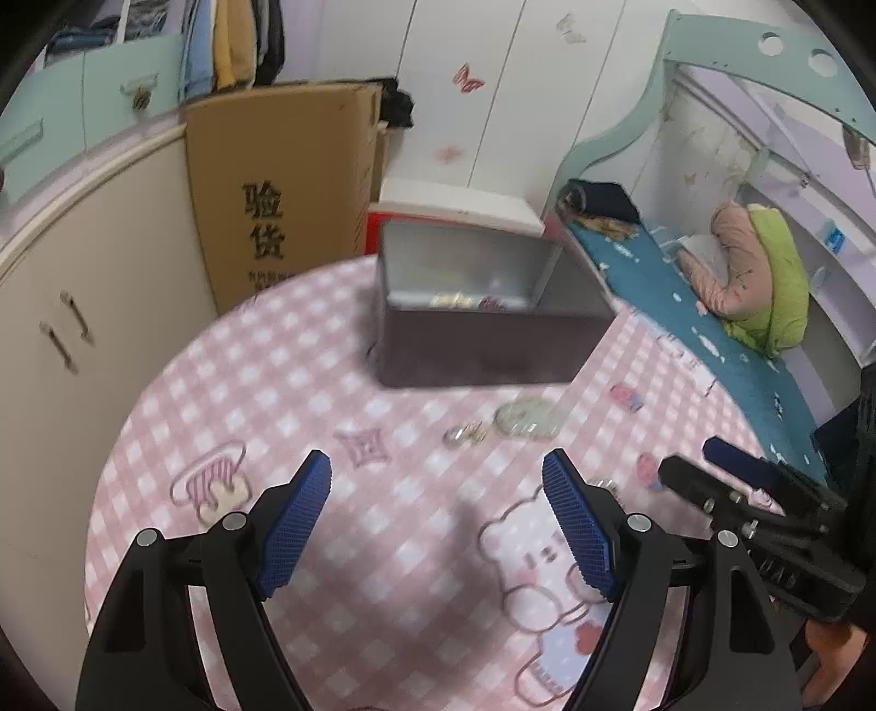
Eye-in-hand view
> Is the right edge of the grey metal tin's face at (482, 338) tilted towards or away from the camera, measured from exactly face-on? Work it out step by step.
Normal (right, down, forward): (0.16, 0.75, -0.64)
Result: Away from the camera
